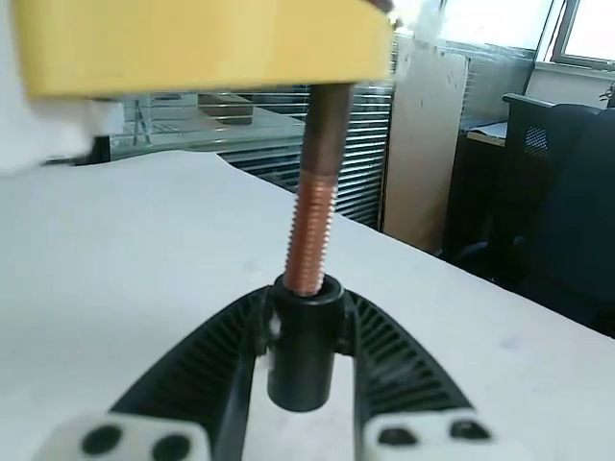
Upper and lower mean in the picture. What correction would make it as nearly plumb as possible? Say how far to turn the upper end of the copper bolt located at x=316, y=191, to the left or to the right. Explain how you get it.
Ends: upper x=334, y=82; lower x=300, y=295
Axis, lower to upper (right, down, forward): [0.15, -0.96, -0.24]
Up: [0.12, -0.90, -0.41]
Result: turn it 1° to the left
